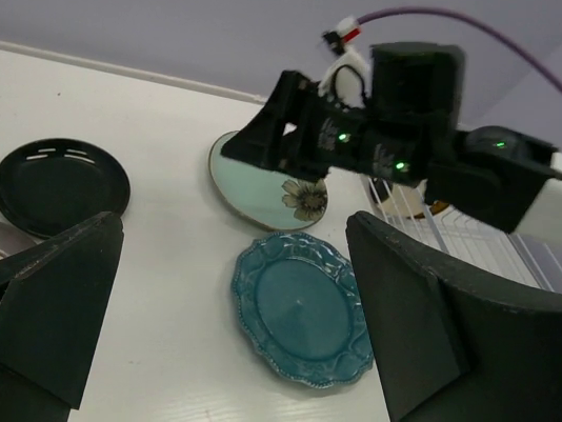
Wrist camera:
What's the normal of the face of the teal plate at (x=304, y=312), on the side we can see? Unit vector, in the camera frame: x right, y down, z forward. (0.42, -0.57, -0.71)
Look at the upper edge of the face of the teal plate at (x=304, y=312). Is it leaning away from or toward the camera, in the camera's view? Away from the camera
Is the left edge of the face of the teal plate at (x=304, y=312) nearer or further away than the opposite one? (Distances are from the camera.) Nearer
